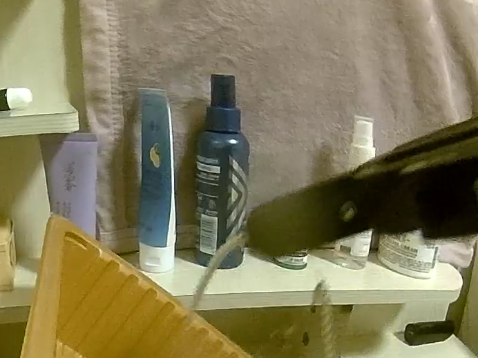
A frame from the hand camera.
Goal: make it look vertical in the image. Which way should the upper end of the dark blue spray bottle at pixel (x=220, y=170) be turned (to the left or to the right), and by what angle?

turn it to the left by 3 degrees

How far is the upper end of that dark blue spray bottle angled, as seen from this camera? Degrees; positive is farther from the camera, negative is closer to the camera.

-3

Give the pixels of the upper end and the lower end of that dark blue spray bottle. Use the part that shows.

(x=224, y=74) and (x=212, y=266)

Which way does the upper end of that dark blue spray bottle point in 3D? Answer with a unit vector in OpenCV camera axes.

(0.10, -0.99, -0.06)

